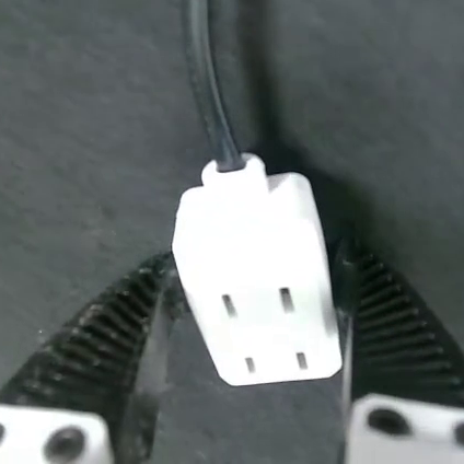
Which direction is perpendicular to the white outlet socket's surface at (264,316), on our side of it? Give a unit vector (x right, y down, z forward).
(0.00, 0.63, -0.77)
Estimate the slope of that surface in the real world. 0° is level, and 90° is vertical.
7°
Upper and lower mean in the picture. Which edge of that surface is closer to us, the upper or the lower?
upper
